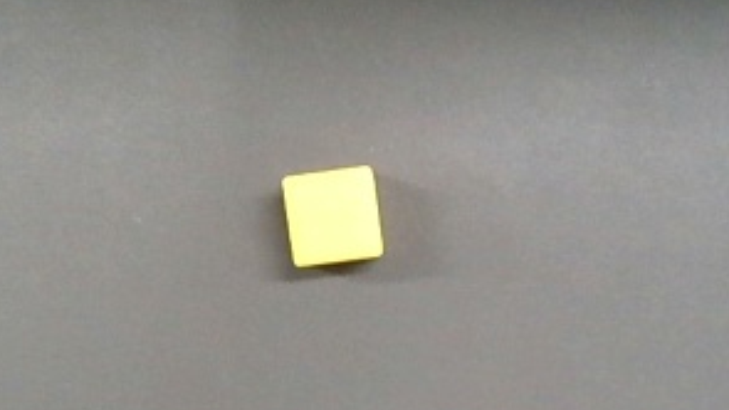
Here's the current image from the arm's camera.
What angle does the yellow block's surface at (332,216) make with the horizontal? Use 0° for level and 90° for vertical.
4 degrees
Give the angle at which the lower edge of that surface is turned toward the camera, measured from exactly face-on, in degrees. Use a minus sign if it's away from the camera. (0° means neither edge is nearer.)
5
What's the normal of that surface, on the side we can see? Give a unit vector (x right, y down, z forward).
[0.02, -0.10, -0.99]
